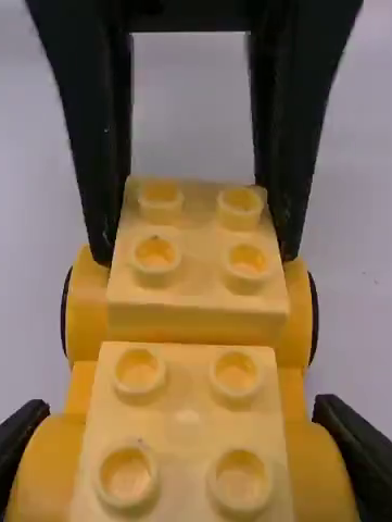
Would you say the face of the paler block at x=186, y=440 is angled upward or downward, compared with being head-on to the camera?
up

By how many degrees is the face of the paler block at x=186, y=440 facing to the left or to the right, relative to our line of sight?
1° left

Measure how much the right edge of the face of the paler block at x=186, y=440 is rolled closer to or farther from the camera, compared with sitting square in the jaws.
0°

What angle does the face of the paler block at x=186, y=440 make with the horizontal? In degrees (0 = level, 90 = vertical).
1°

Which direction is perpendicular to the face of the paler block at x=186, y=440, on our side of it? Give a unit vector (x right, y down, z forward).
[0.00, -0.67, -0.75]

